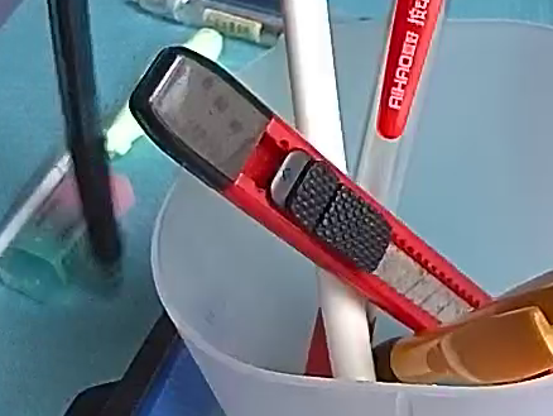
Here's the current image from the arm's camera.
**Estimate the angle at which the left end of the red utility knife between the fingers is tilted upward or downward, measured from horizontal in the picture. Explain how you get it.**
Ends: left (x=143, y=71); right (x=471, y=323)
Result: 38° up.

